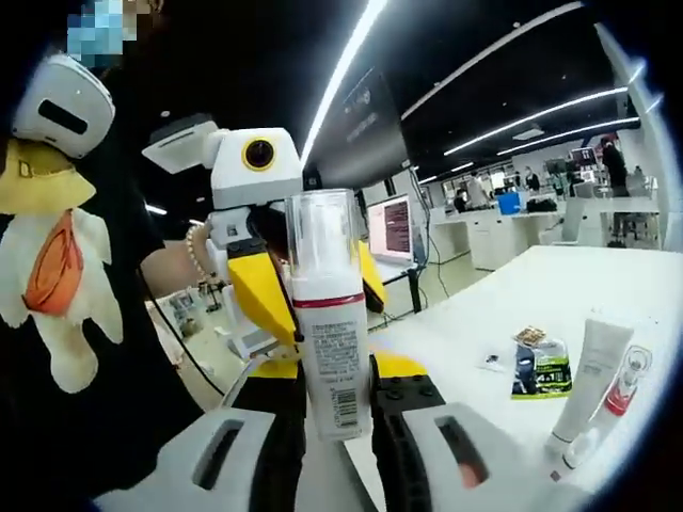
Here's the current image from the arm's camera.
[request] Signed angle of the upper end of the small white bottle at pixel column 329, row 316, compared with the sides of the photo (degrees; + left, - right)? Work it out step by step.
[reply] Ends: upper column 319, row 190; lower column 343, row 440
Result: 6
